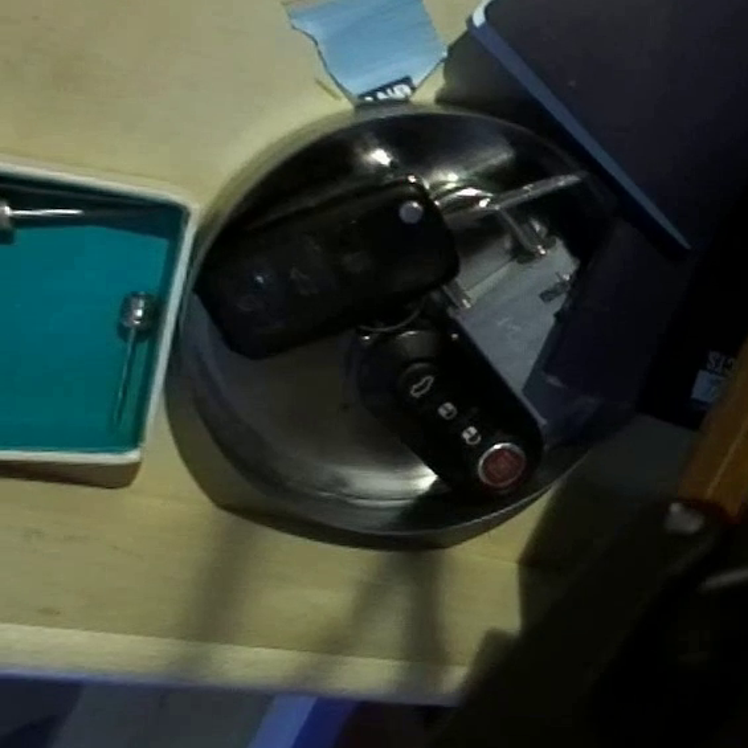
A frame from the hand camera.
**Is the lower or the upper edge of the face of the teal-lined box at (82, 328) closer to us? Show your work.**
Normal (right, down, forward): (0.31, 0.30, -0.90)
Result: upper

